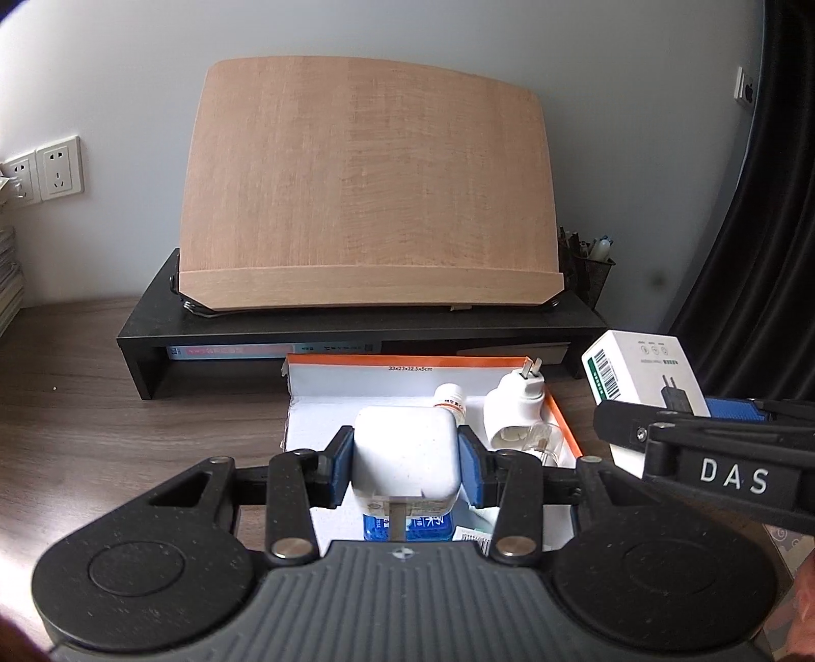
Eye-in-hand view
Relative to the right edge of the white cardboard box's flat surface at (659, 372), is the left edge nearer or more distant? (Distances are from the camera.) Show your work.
Normal (right, down, forward): (0.20, -0.60, -0.77)
Result: Nearer

